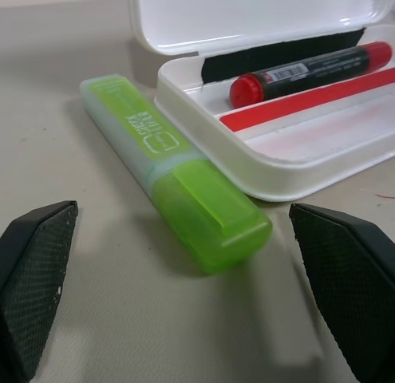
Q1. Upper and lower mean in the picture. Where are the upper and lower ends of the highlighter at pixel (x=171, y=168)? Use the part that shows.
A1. (x=93, y=73) and (x=246, y=260)

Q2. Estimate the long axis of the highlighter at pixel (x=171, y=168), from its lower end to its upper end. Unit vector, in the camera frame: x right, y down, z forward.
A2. x=-0.53, y=-0.64, z=0.56

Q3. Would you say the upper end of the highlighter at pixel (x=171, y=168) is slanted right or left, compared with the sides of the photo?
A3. Left

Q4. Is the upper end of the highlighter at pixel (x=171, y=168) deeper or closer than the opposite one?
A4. Deeper

